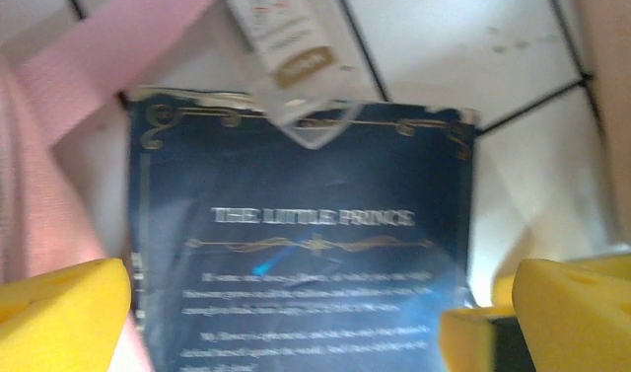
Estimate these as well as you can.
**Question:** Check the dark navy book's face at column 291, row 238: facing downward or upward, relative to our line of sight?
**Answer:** downward

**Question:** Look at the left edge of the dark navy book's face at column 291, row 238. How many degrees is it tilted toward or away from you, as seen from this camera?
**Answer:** toward me by 8°

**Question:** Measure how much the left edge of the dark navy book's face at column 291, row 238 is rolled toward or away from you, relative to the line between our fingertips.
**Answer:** toward me by 11°

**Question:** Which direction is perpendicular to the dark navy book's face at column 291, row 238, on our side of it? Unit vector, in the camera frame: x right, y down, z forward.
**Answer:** [0.19, 0.13, -0.97]

